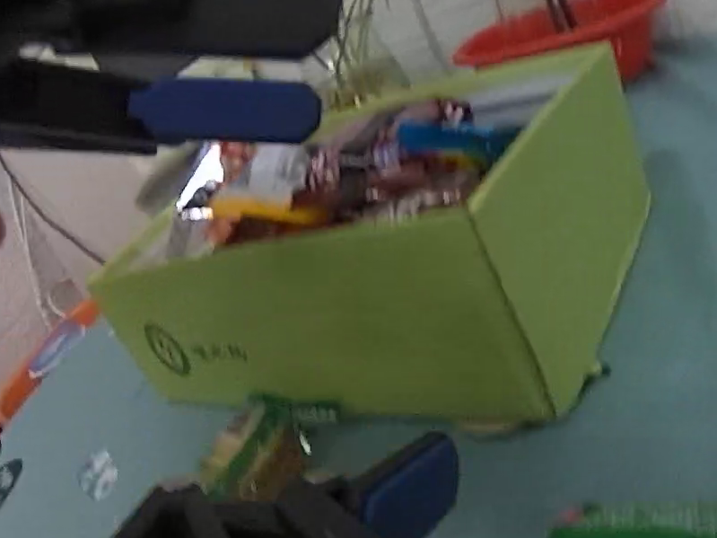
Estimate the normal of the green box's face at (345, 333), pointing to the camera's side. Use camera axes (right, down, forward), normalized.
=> [-0.52, 0.59, -0.62]
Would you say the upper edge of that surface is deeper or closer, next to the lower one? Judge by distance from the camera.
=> Closer.
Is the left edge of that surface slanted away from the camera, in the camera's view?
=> Yes.
